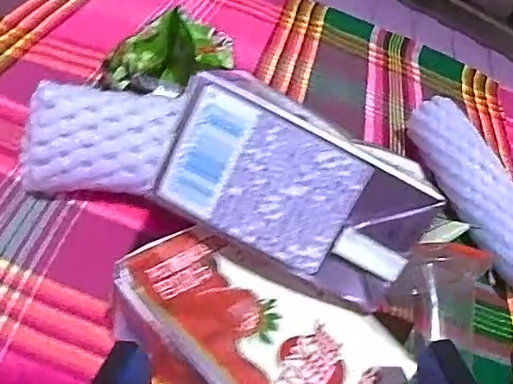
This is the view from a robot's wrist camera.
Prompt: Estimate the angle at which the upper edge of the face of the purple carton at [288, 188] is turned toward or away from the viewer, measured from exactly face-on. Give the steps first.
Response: Normal (right, down, forward): [-0.14, 0.20, -0.97]
Result: 11 degrees toward the viewer

